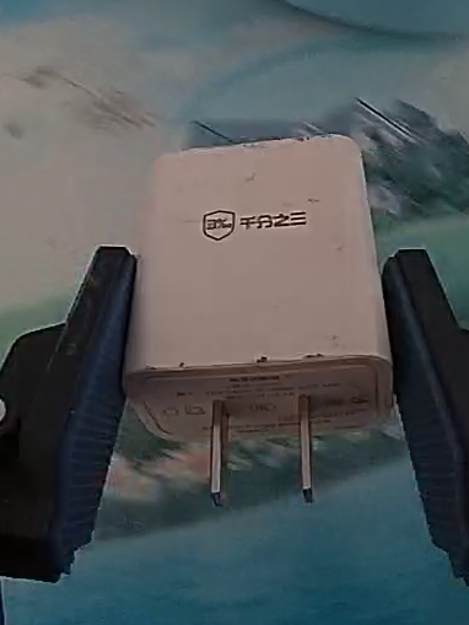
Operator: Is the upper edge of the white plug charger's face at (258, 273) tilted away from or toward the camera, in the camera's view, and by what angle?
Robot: away by 31 degrees
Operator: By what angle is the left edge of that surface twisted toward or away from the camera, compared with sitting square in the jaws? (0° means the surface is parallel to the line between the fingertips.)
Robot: away by 6 degrees
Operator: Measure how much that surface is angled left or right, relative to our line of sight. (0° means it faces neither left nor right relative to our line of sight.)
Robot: left by 6 degrees
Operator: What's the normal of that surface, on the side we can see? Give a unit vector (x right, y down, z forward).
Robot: [-0.12, -0.47, -0.88]
